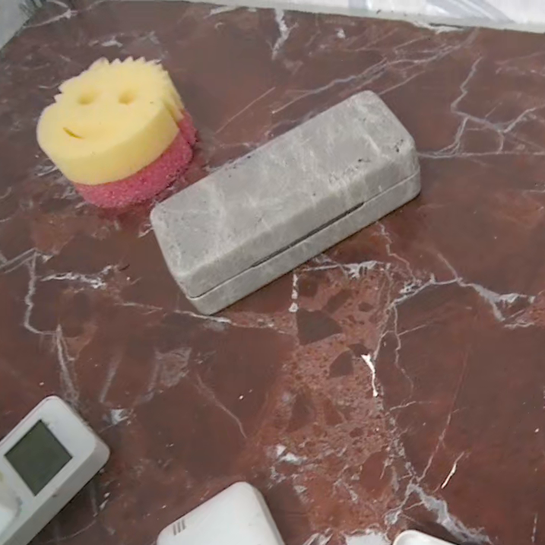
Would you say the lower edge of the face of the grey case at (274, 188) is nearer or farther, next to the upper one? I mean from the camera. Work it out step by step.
Normal (right, down, forward): (-0.36, -0.65, -0.67)
Result: nearer
